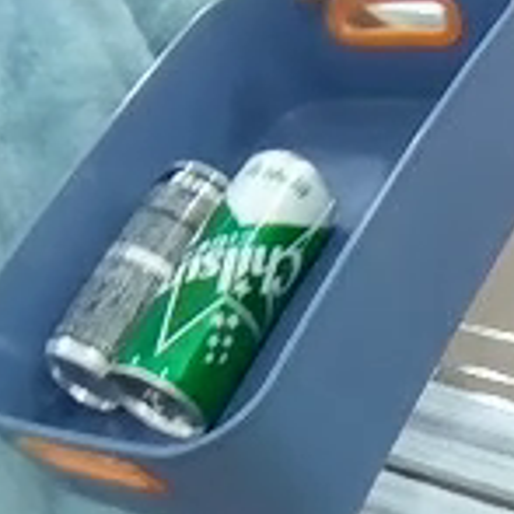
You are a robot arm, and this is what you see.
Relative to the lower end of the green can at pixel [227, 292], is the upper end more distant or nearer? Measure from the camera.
More distant

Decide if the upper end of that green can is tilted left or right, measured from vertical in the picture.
Right

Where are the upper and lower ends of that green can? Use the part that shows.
[309, 162] and [150, 426]

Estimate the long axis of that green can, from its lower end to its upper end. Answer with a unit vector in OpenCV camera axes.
(0.46, -0.77, 0.45)

